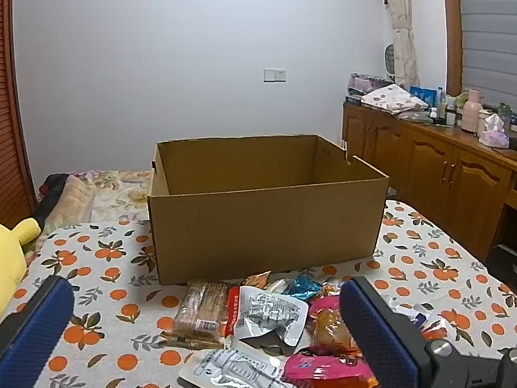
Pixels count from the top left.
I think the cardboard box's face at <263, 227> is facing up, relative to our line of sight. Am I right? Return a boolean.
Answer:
False
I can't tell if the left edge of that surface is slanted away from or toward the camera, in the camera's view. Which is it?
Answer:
Toward the camera
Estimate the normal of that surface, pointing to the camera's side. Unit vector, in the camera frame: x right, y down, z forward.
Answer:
x=0.27, y=0.43, z=-0.86
